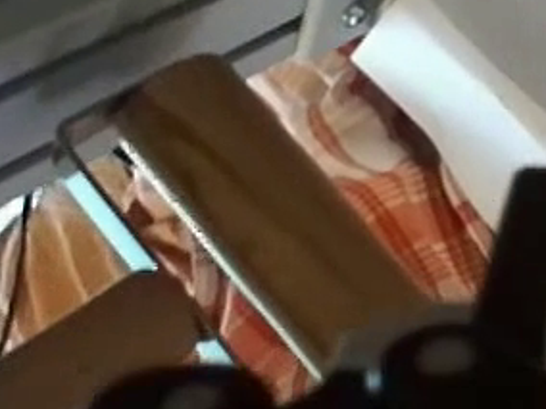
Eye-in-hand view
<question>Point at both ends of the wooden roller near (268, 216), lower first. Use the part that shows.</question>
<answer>(382, 353) and (152, 75)</answer>
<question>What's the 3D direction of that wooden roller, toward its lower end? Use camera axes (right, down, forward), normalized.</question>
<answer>(0.59, 0.74, -0.31)</answer>
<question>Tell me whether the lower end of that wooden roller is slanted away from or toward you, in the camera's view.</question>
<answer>Toward me</answer>
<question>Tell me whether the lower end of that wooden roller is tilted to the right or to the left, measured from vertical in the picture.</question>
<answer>To the right</answer>
